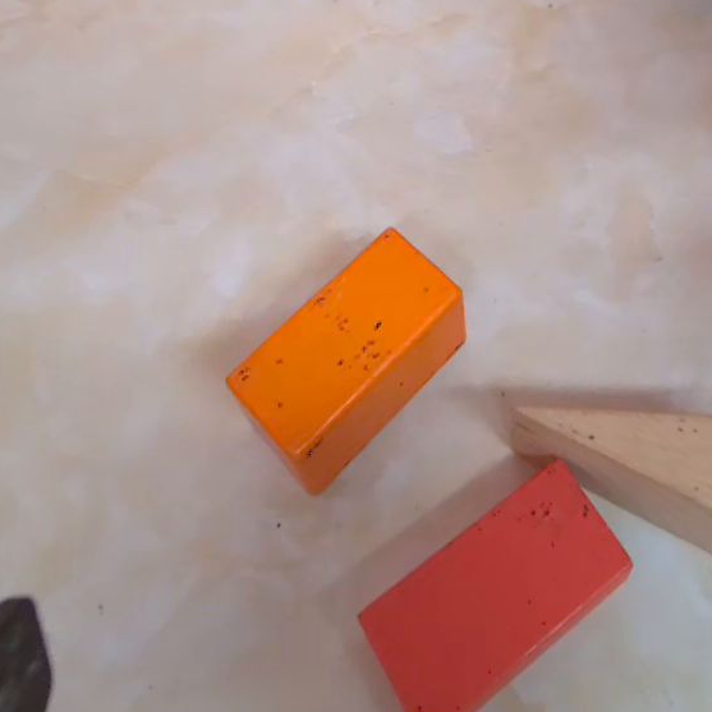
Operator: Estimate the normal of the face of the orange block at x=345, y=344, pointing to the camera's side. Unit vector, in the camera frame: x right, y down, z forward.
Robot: (-0.14, -0.41, -0.90)
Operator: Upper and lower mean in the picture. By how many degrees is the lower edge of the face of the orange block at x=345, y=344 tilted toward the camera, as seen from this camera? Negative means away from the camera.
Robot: 25
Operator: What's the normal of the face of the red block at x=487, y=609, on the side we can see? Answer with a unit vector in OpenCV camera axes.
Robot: (-0.15, -0.38, -0.91)
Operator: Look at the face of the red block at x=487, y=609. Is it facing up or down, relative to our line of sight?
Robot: up
